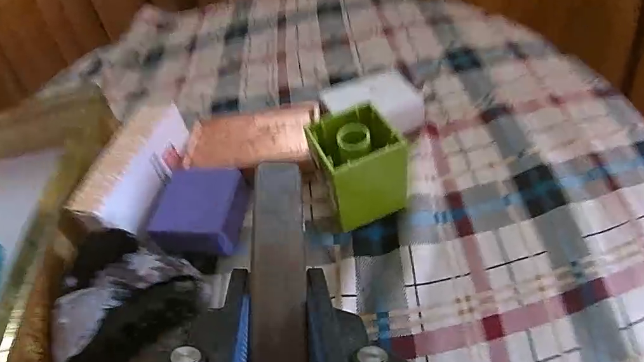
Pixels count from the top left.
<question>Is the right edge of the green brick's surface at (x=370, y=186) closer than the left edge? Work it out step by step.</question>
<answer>Normal (right, down, forward): [0.35, 0.64, -0.68]
Result: no</answer>
